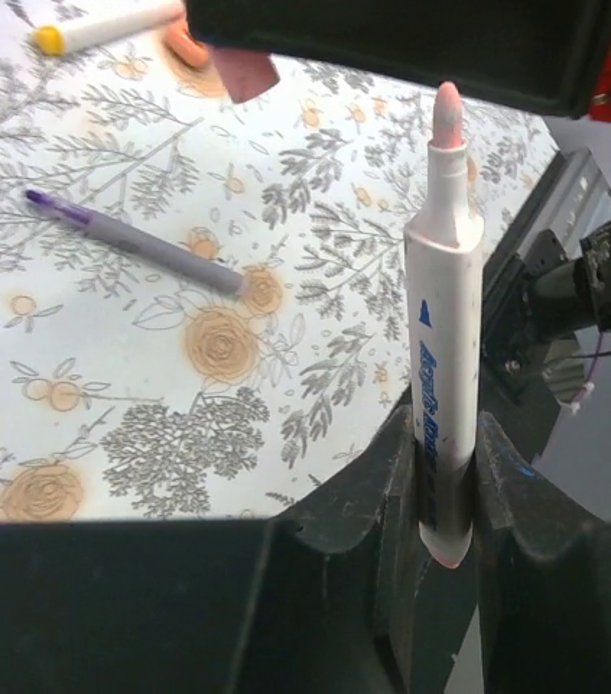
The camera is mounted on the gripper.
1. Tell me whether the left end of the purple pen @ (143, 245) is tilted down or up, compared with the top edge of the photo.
Up
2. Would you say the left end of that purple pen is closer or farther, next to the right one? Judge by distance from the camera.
Closer
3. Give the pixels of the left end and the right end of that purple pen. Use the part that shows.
(24, 193) and (242, 288)
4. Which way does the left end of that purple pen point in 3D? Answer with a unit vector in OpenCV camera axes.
[-0.83, -0.34, -0.45]
